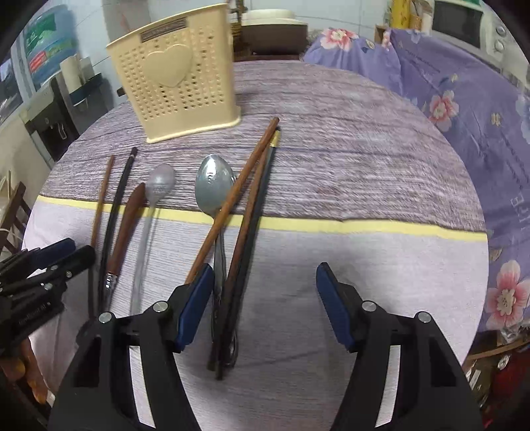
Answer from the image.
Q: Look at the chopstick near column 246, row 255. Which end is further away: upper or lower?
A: Upper.
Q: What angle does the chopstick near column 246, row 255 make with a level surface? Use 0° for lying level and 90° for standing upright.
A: 1 degree.
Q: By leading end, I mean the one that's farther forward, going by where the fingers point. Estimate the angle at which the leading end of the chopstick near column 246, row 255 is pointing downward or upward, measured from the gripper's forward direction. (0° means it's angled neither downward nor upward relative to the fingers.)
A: Up by 40 degrees.
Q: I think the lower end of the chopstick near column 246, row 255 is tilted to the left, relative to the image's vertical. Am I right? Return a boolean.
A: True
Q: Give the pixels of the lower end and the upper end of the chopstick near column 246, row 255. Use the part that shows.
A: column 218, row 379 and column 277, row 130
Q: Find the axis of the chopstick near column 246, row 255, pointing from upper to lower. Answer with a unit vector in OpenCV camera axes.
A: (-0.17, 0.81, -0.56)
